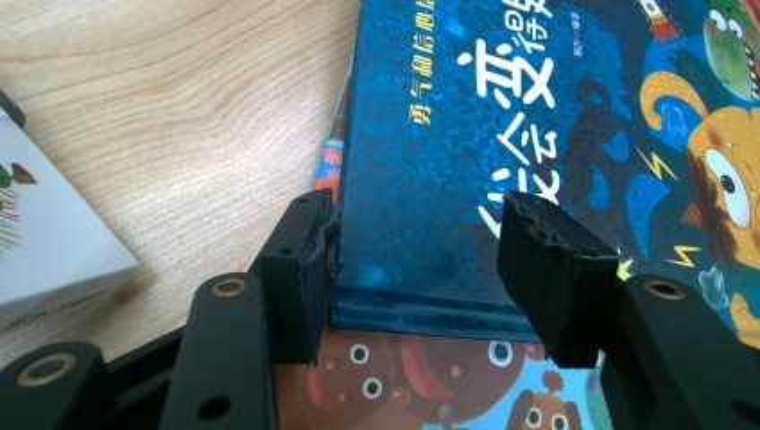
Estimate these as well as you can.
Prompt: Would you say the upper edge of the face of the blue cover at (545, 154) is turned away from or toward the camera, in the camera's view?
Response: away

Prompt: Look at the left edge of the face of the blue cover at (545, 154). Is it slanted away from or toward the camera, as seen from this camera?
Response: toward

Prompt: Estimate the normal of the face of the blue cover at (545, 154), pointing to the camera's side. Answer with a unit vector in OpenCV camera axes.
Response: [0.31, -0.25, -0.92]

